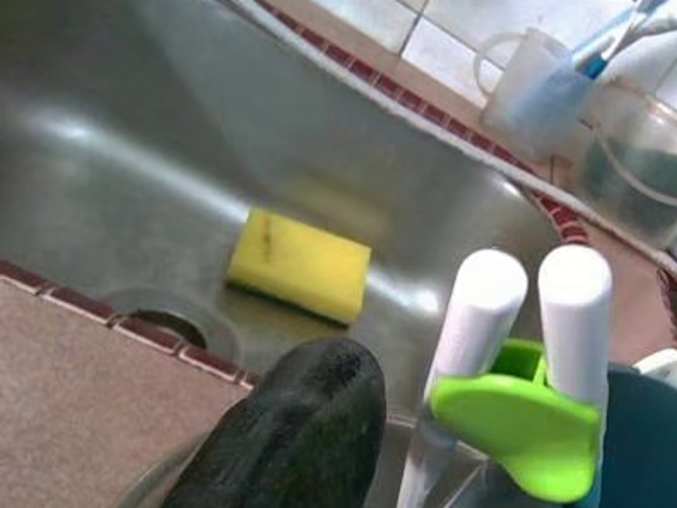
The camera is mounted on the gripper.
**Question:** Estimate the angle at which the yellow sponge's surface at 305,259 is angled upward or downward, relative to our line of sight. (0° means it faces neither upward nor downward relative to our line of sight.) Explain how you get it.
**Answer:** Normal (right, down, forward): (0.32, -0.61, -0.72)
Result: 40° upward

